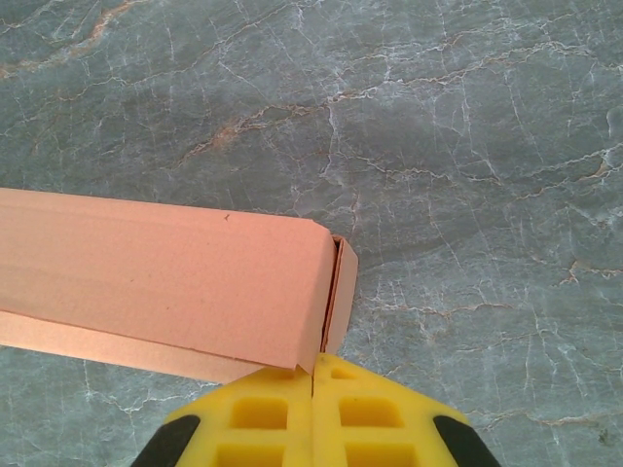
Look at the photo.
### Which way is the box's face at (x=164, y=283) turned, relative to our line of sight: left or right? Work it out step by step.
Normal (right, down, forward): x=-0.13, y=-0.49, z=-0.86
Result: Left.

